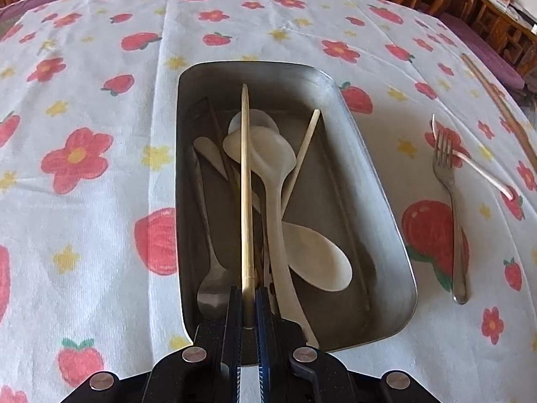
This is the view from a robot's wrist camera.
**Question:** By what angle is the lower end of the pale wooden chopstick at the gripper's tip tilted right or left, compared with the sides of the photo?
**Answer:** 1 deg right

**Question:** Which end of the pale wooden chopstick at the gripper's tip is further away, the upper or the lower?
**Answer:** upper

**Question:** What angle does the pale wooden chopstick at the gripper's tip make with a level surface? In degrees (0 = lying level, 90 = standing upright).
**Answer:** 7 deg

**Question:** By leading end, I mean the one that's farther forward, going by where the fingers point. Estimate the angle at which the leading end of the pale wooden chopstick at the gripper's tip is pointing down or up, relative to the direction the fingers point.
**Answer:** 40 deg up

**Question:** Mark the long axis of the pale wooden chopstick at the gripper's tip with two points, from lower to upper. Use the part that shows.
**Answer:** (249, 324) and (244, 84)

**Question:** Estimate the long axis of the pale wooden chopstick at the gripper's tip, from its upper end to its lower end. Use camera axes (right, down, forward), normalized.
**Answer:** x=0.06, y=0.79, z=-0.62

